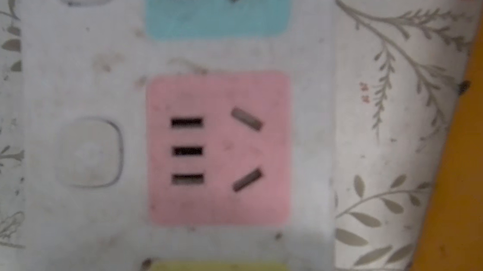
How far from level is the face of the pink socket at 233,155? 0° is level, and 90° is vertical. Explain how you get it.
Normal (right, down, forward): [0.15, -0.15, -0.98]
Up: [0.15, -0.14, -0.98]
Result: 0 degrees
